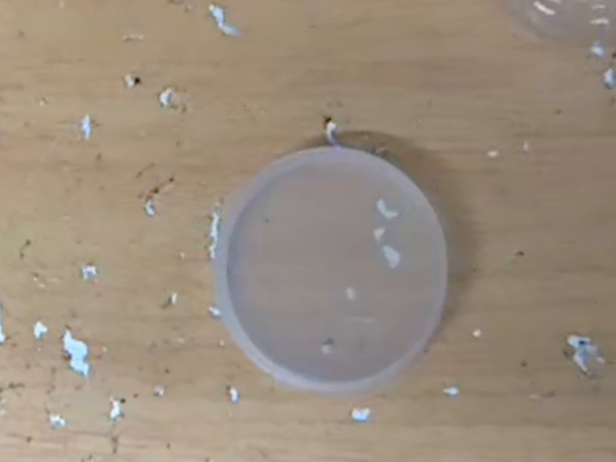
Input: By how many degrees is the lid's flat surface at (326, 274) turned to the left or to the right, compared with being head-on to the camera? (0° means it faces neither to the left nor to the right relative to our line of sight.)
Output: 8 degrees left.
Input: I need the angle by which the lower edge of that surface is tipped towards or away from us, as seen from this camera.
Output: 4 degrees towards.
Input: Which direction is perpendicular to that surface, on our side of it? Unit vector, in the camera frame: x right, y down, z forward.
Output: (-0.16, -0.11, -0.98)
